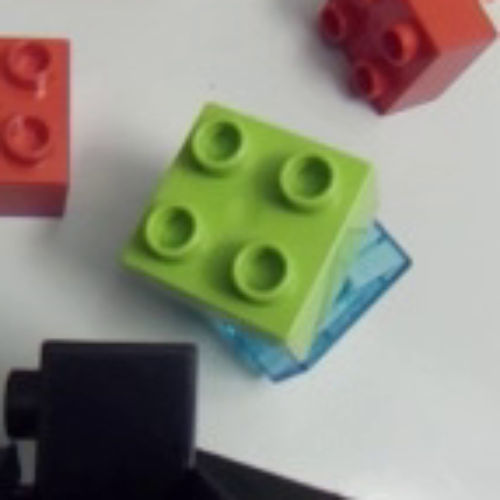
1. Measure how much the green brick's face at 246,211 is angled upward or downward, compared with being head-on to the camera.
21 degrees up
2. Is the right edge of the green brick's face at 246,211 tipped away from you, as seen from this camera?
no
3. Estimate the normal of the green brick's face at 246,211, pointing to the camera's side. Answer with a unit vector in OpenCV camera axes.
(-0.19, -0.31, -0.93)
